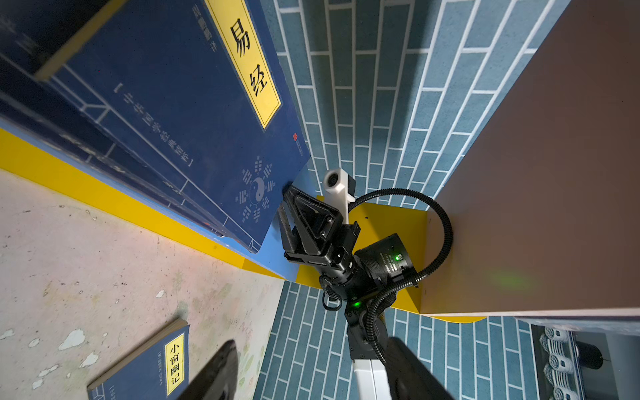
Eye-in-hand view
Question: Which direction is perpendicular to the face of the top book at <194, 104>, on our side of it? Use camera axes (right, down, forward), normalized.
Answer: x=0.92, y=0.24, z=-0.32

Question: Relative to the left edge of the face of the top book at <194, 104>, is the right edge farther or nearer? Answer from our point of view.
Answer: farther

